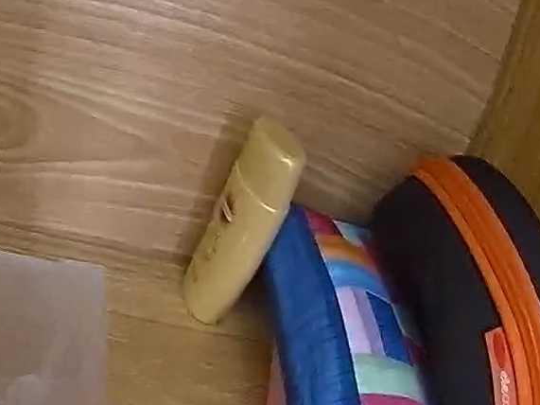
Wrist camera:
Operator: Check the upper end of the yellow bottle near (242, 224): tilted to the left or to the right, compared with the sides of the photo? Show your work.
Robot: Ends: upper (286, 127); lower (191, 318)
Result: right
